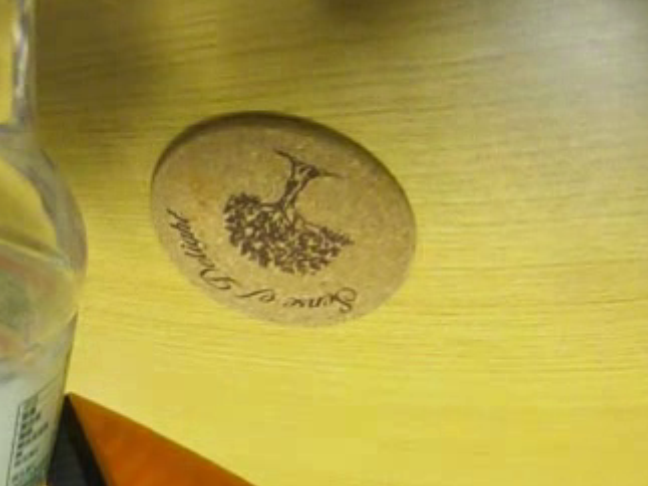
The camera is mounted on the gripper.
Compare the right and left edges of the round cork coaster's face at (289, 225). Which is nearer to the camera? the right edge
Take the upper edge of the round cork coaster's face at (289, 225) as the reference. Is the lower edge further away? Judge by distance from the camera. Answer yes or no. yes
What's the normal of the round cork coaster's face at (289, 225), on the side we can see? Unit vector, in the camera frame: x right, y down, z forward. (-0.21, 0.67, -0.71)
